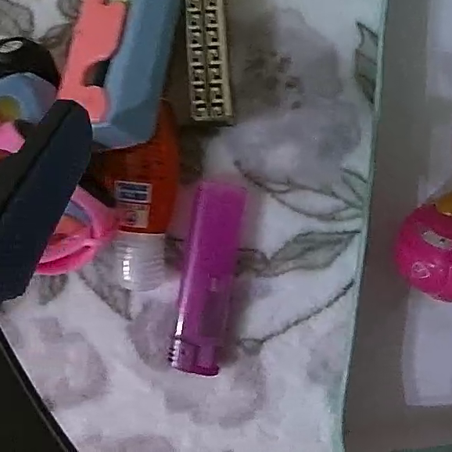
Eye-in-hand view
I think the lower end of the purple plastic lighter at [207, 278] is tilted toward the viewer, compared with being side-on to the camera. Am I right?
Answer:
No
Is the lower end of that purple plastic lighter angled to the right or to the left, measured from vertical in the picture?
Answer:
To the left
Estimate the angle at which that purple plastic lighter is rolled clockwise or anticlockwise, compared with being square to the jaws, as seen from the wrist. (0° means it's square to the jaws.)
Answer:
10° clockwise
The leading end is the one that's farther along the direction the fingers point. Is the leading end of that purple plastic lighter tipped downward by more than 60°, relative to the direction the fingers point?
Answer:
No
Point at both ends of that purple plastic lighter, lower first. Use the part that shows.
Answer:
[193, 374] and [222, 179]
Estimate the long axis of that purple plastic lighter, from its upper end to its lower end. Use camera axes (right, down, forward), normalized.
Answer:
x=-0.15, y=0.98, z=0.09
